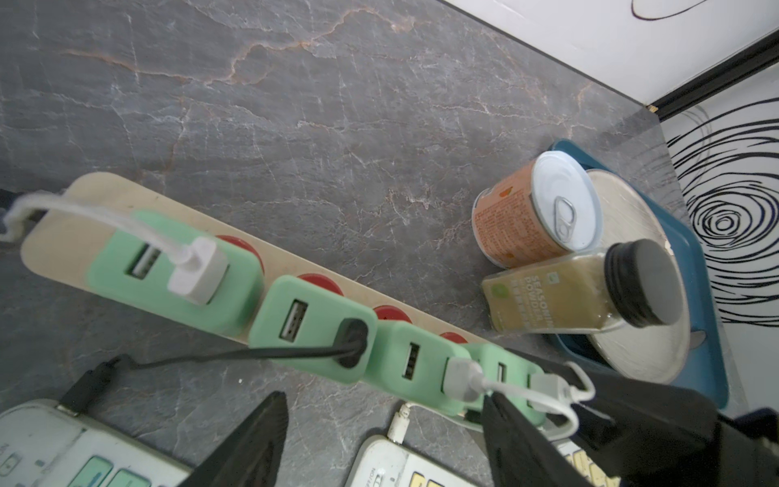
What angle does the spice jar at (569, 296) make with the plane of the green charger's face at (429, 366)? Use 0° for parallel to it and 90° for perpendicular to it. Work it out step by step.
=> Ends: left (486, 309); right (680, 280)
Axis, right to left (right, down, forward): x=-0.47, y=0.30, z=0.83
Other normal: x=0.37, y=-0.22, z=-0.90
Result: 82°
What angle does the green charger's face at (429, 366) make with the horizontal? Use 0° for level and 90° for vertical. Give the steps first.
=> Normal (right, down, forward): x=0.37, y=-0.22, z=-0.90
Up: x=0.41, y=-0.25, z=-0.88
Result: 3°
